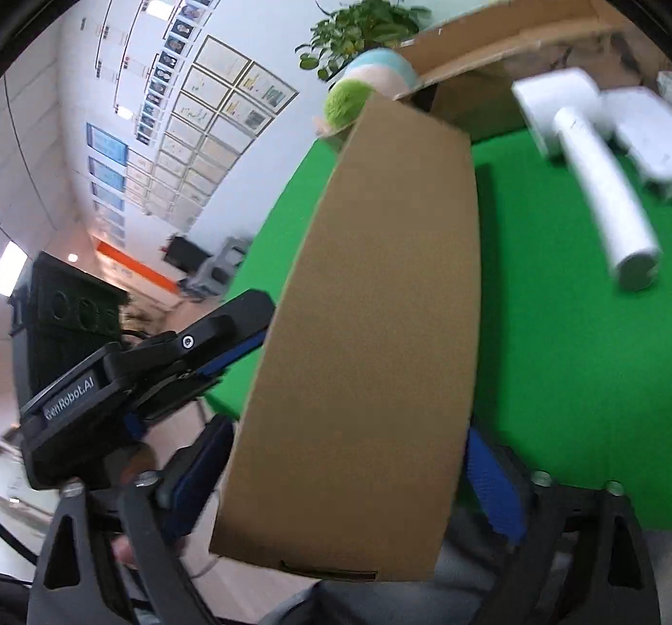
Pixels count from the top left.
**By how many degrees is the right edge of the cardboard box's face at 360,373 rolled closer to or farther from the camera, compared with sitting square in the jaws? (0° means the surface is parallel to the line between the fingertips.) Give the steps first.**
Normal (right, down, forward): (0.20, -0.35, -0.91)
Line between the fingertips: (1.00, 0.00, -0.02)
Result: farther by 13°

